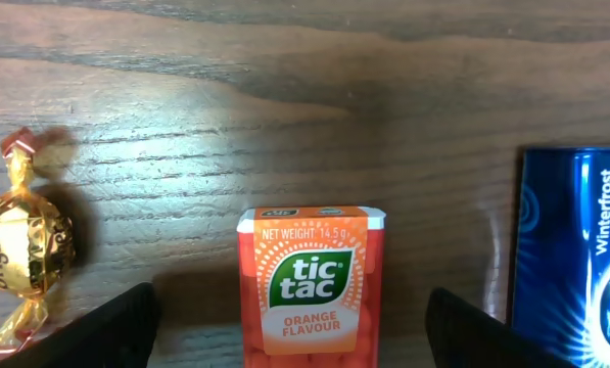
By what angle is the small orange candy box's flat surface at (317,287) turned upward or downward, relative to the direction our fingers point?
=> 20 degrees up
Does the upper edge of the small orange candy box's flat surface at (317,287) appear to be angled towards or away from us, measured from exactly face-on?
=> Towards
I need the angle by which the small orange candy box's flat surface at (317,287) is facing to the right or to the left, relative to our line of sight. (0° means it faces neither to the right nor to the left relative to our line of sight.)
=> 9 degrees right
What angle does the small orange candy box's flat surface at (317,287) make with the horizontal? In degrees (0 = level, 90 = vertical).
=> 2 degrees
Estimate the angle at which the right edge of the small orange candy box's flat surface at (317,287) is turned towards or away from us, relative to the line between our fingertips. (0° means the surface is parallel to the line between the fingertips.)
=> 7 degrees away
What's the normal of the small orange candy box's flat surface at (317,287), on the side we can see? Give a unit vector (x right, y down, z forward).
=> [0.11, 0.12, -0.99]
